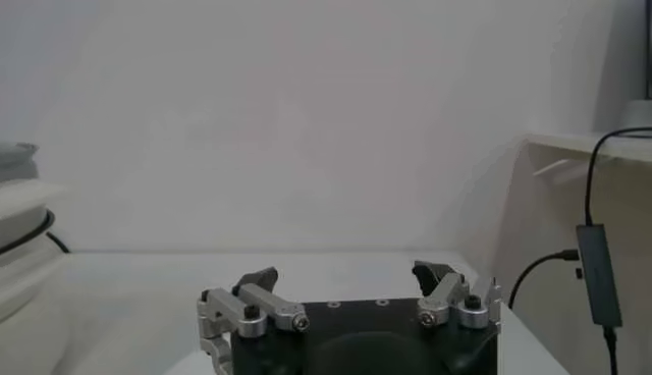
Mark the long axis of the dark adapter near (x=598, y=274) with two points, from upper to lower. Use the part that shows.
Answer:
(x=589, y=224) and (x=609, y=327)
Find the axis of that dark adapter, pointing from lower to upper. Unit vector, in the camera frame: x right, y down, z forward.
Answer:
[-0.11, -0.99, 0.13]
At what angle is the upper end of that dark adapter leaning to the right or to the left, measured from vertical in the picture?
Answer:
11 deg to the left
